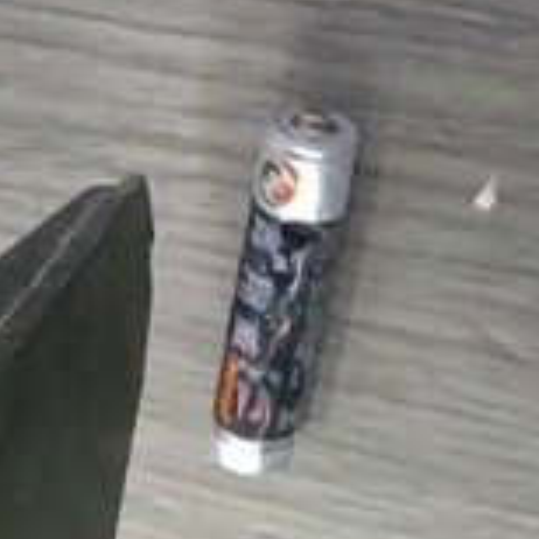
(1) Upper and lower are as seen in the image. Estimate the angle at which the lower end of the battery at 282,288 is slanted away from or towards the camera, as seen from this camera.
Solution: Away from the camera by 30 deg.
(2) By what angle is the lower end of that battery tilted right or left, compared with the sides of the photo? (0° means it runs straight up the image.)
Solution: Left by 11 deg.
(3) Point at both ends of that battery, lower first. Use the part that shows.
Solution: 245,473 and 319,109
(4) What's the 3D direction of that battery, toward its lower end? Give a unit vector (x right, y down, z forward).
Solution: (-0.17, 0.86, 0.48)
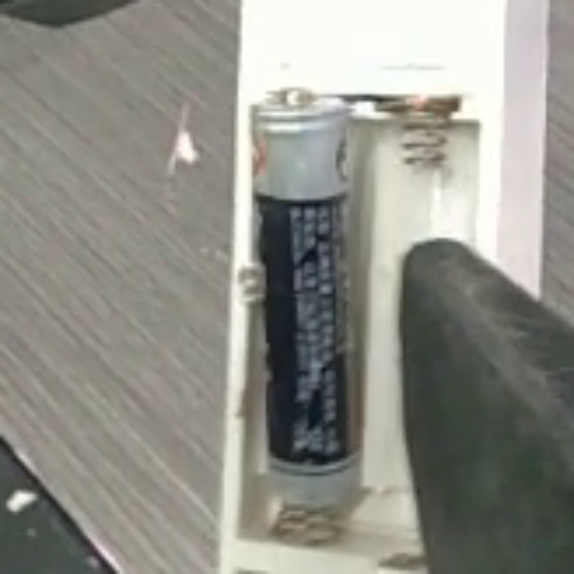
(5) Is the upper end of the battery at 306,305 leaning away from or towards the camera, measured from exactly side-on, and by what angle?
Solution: Towards the camera by 7 deg.
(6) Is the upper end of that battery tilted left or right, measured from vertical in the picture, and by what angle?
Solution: Left by 3 deg.
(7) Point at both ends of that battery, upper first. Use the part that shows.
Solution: 295,92 and 318,526
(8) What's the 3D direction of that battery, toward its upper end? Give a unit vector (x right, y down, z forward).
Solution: (-0.05, -0.99, -0.11)
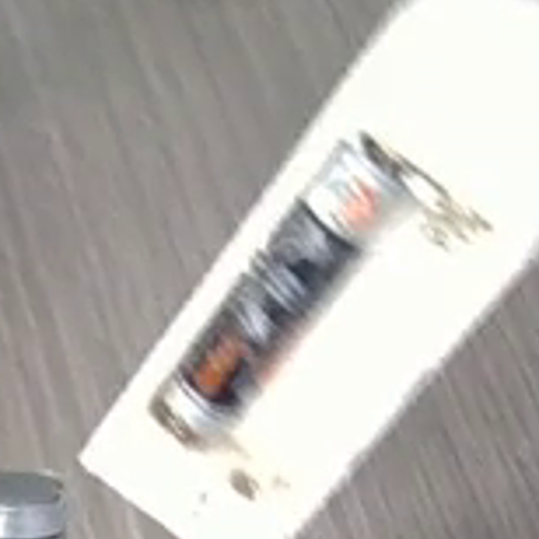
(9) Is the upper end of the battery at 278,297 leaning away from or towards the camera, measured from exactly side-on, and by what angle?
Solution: Towards the camera by 18 deg.
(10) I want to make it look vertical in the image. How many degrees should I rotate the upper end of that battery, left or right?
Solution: Turn it left by 37 deg.
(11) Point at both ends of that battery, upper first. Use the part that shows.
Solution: 387,151 and 175,436
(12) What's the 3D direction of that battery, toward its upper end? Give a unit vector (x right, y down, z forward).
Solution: (0.56, -0.77, -0.29)
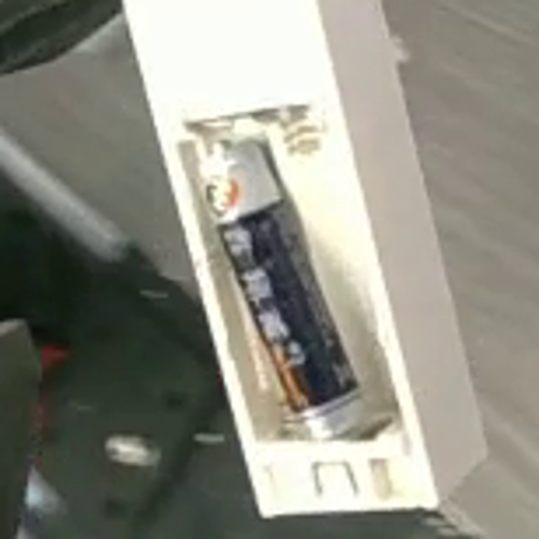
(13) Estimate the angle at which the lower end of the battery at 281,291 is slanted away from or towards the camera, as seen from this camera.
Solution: Away from the camera by 11 deg.
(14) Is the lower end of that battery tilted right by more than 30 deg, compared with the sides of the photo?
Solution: No.
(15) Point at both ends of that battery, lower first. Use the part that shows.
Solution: 337,443 and 225,139
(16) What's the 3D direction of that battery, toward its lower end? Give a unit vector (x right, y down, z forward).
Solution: (0.34, 0.93, 0.17)
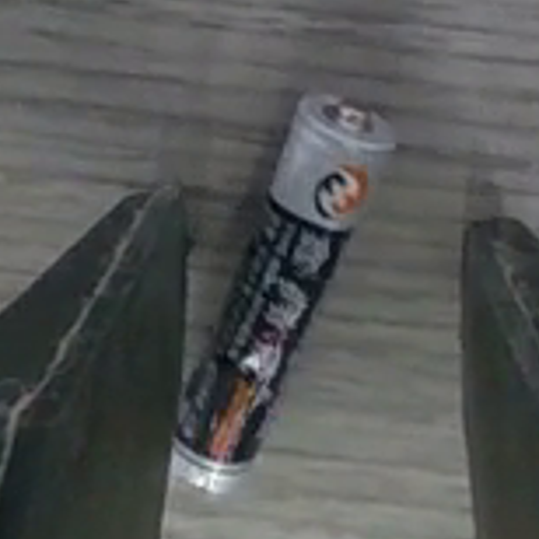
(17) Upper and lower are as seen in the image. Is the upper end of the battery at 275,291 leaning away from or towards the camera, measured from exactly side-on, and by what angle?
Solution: Towards the camera by 28 deg.
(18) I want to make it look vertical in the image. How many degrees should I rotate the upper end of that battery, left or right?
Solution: Turn it left by 24 deg.
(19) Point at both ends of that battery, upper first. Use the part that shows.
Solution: 356,105 and 191,483
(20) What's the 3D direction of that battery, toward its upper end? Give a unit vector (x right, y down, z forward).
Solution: (0.35, -0.82, -0.45)
